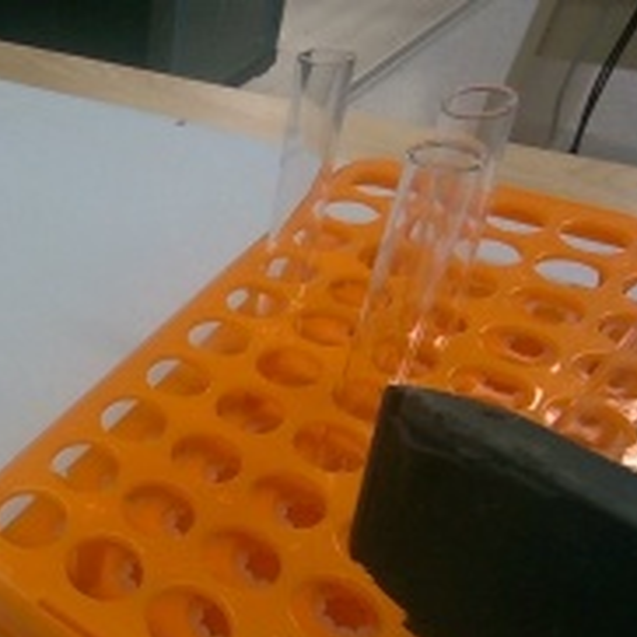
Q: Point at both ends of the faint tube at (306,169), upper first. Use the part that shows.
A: (330,50) and (284,277)
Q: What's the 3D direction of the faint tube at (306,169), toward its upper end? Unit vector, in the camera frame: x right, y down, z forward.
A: x=0.15, y=-0.73, z=-0.67
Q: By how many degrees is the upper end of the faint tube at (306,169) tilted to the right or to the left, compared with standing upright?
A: left by 2 deg
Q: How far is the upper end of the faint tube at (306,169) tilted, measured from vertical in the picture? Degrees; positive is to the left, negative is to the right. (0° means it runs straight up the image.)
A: -11
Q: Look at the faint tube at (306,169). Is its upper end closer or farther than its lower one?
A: closer
